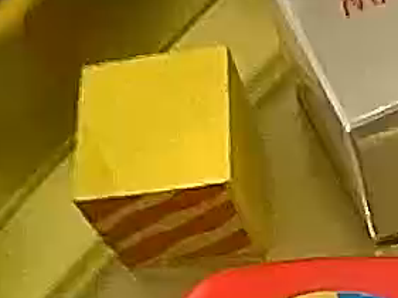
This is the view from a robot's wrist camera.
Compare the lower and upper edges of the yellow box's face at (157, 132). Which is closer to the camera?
Lower.
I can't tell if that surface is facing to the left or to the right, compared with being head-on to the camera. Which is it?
Left.
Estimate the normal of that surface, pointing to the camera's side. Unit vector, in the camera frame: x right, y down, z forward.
x=-0.21, y=-0.49, z=-0.85
